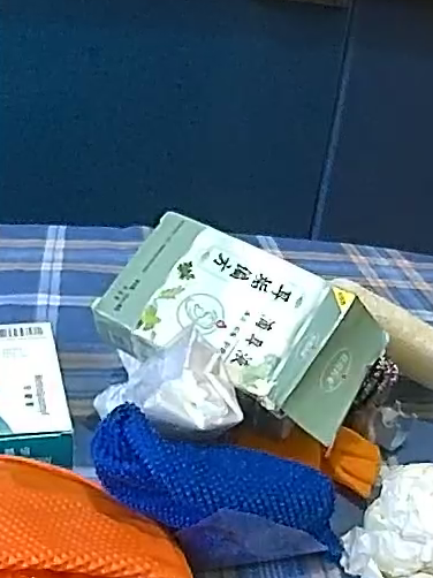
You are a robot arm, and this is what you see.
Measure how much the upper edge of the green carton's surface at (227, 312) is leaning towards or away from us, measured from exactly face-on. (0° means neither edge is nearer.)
Away from us by 29 degrees.
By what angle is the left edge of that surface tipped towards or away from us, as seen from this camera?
Away from us by 1 degree.
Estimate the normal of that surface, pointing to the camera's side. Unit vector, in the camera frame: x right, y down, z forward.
x=-0.03, y=-0.51, z=-0.86
